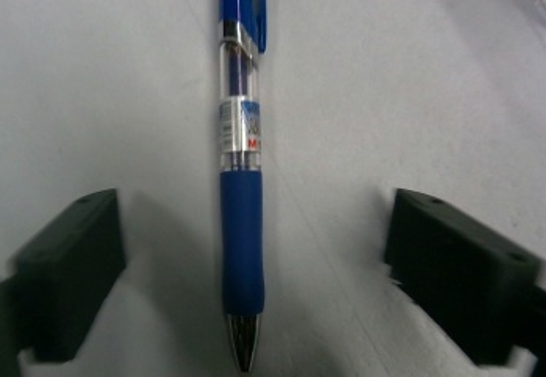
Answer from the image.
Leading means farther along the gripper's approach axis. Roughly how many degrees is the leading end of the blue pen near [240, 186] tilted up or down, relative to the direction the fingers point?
up by 68°
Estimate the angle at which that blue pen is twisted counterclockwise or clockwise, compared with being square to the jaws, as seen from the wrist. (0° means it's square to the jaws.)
counterclockwise by 1°
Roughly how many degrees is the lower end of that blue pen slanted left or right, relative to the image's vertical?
right by 1°
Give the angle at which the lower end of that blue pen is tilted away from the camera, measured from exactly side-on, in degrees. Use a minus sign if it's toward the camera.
-6
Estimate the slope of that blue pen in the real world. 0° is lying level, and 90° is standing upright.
1°
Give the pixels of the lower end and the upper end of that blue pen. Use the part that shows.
[242, 371] and [239, 0]
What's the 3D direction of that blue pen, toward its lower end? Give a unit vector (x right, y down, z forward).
x=0.02, y=1.00, z=-0.08
